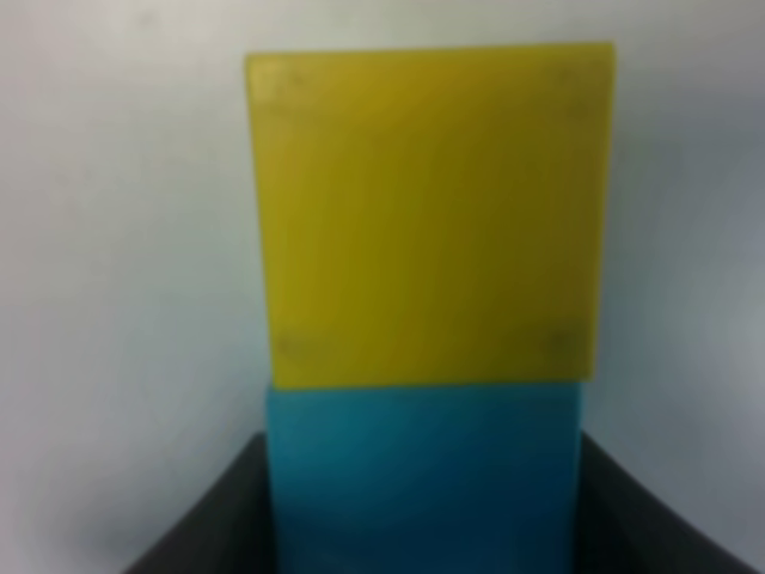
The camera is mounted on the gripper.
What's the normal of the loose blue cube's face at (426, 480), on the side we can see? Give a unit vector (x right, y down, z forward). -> [0.01, 0.30, -0.95]
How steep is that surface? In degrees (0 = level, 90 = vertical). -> 4 degrees
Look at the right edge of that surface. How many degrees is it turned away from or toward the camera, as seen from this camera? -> away from the camera by 4 degrees
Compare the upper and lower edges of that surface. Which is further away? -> the lower edge
